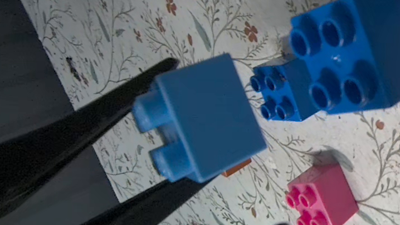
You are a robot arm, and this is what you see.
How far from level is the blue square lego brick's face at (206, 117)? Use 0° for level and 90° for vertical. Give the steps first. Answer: Normal (right, down, forward): x=0.07, y=-0.03, z=-1.00
Up: x=-0.86, y=0.40, z=-0.31
Result: 77°
